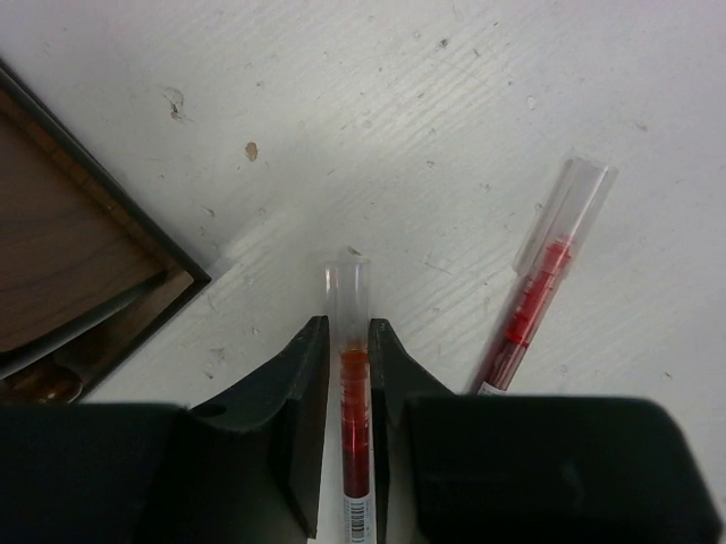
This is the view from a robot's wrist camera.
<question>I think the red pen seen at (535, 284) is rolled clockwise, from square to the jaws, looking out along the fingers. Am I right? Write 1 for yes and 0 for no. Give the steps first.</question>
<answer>Ends: upper (589, 160); lower (484, 399)
Axis, lower to upper (right, down, forward): [0.37, -0.92, -0.10]
Fingers: [0.00, -0.77, 0.64]
Result: 1</answer>
